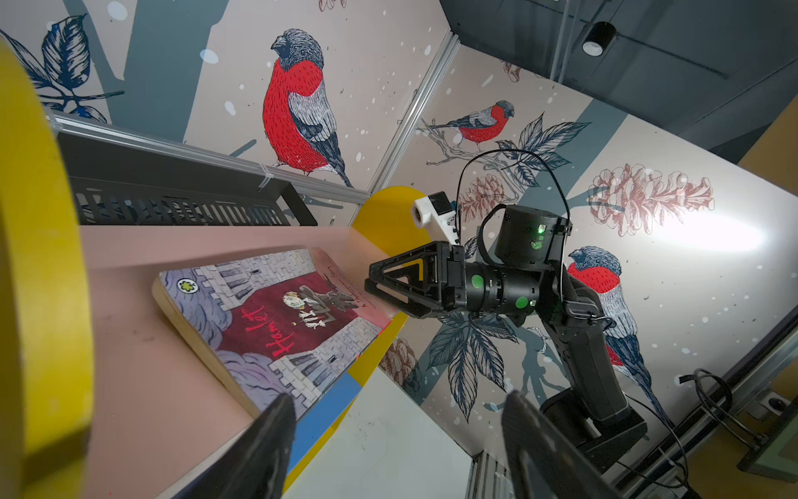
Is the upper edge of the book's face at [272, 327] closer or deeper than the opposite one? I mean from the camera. Deeper
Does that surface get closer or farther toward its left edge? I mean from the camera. Closer
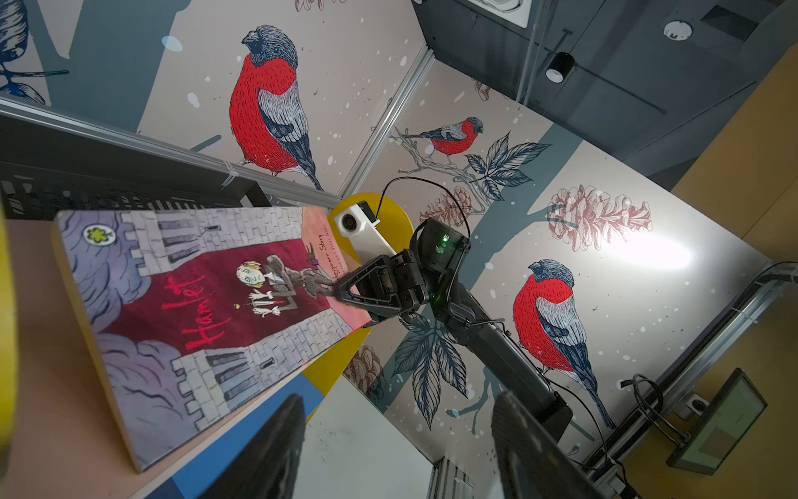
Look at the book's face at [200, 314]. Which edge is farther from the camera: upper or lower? Upper
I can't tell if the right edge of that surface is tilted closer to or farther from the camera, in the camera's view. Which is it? Farther
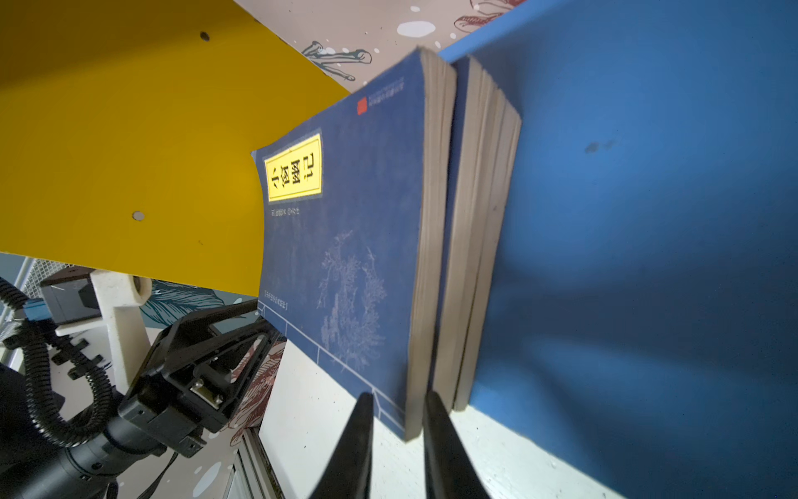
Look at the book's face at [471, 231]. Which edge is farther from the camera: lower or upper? Lower
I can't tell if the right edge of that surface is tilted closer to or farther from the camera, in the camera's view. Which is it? Farther
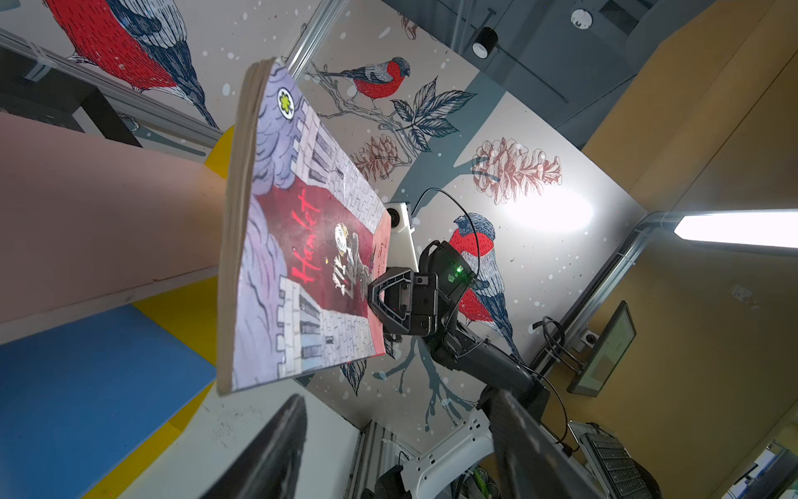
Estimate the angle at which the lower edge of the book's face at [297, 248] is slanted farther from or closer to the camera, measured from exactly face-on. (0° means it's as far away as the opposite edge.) Closer by 5°
